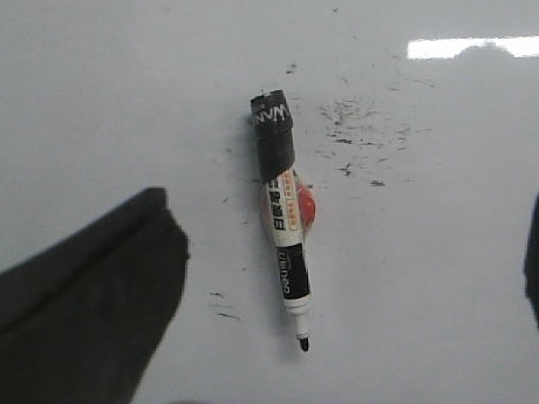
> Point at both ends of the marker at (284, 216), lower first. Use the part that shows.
(304, 351) and (265, 92)
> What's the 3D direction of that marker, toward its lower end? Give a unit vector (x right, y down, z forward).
[0.16, 0.97, 0.20]
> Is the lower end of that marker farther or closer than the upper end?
Farther.
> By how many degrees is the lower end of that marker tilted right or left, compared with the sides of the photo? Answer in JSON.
{"direction": "right", "degrees": 8}
